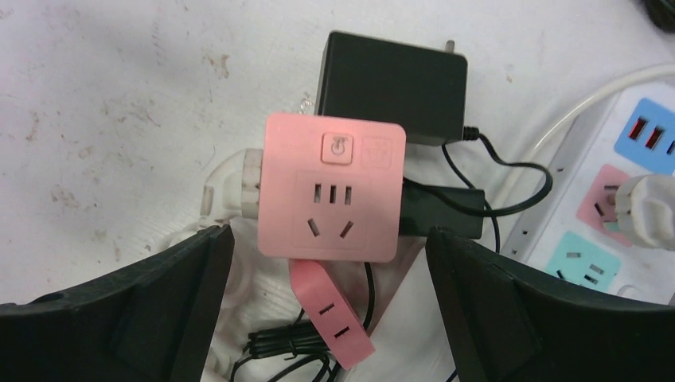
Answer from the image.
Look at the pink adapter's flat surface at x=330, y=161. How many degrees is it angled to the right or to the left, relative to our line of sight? 6 deg to the right.
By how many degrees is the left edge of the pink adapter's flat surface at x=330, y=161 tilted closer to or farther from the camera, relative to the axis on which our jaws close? 7 deg closer to the camera.
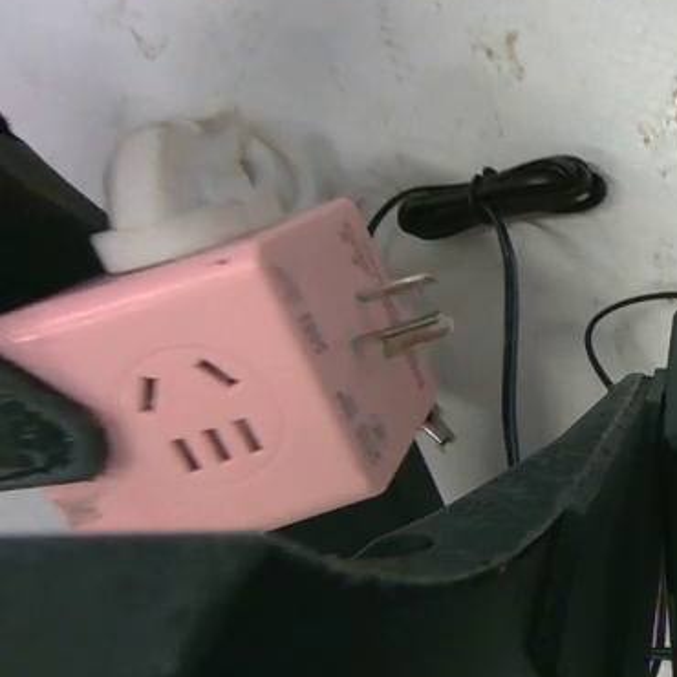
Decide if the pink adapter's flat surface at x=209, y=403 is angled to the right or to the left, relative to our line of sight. To the left.
